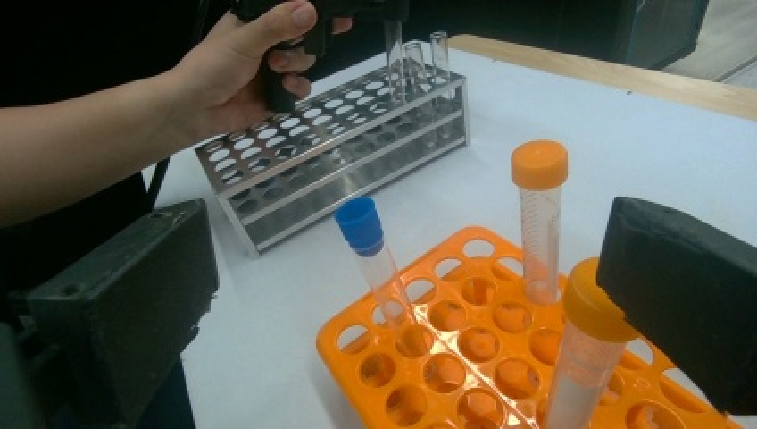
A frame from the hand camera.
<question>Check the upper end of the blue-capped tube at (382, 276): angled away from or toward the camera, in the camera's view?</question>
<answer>Toward</answer>
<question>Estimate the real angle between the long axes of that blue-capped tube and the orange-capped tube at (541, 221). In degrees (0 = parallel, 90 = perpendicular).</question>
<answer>2 deg</answer>
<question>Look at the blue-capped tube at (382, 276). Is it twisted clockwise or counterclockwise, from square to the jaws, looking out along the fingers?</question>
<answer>Counterclockwise</answer>
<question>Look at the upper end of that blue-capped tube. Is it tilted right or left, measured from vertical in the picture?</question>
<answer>Left</answer>
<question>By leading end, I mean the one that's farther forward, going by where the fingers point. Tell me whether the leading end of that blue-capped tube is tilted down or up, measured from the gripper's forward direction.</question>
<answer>Down</answer>
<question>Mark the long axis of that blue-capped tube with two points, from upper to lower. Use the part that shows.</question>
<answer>(350, 200) and (417, 357)</answer>
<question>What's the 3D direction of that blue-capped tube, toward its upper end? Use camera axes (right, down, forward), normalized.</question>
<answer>(-0.27, -0.72, -0.64)</answer>
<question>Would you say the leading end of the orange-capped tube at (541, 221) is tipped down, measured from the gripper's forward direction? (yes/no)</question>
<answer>Yes</answer>
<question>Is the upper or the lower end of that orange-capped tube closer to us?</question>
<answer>Upper</answer>
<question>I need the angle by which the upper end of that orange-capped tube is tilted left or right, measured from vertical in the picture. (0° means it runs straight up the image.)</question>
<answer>1 deg left</answer>
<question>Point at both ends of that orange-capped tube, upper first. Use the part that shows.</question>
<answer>(540, 140) and (542, 304)</answer>
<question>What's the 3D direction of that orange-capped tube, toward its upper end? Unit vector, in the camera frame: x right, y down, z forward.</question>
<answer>(-0.27, -0.74, -0.61)</answer>
